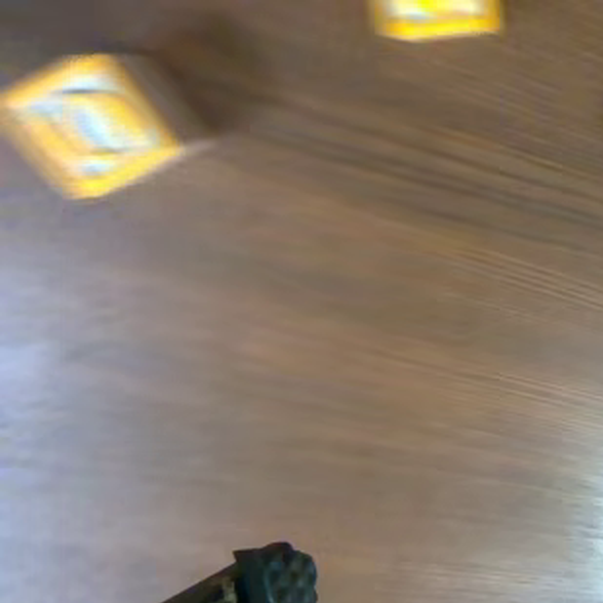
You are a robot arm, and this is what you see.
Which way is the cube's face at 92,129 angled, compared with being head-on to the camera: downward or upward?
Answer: down
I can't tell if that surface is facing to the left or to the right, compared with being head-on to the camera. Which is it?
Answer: left
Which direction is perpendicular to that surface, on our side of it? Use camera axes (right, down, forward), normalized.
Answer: (-0.17, 0.34, -0.93)
